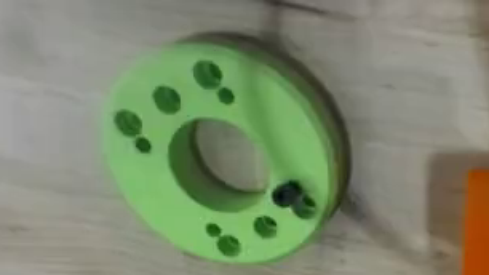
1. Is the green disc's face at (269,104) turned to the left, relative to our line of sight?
yes
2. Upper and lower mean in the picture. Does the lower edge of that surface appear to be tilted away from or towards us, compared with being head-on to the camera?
away from us
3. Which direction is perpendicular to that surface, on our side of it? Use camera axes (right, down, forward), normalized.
(-0.35, 0.31, -0.89)
